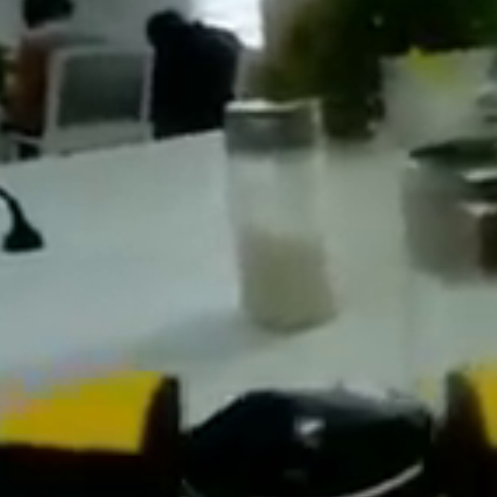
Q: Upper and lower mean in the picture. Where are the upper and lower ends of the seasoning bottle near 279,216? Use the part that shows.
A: 270,100 and 288,331
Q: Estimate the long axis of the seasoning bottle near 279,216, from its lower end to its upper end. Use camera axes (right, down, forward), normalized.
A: (-0.08, -0.95, -0.30)
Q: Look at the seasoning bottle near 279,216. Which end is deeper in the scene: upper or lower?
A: lower
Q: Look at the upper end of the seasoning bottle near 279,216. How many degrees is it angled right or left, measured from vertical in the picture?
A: left by 4°
